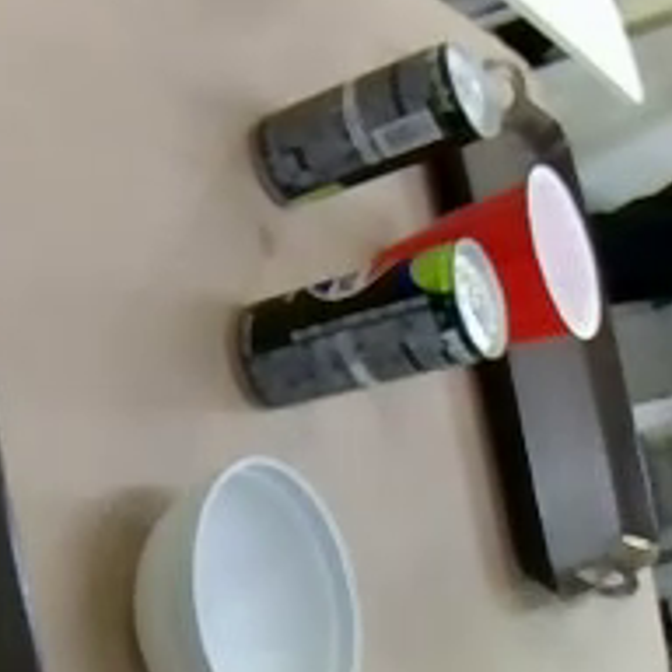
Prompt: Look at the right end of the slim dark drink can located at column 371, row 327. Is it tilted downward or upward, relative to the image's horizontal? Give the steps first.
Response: Ends: right column 503, row 293; left column 240, row 361
Result: Upward.

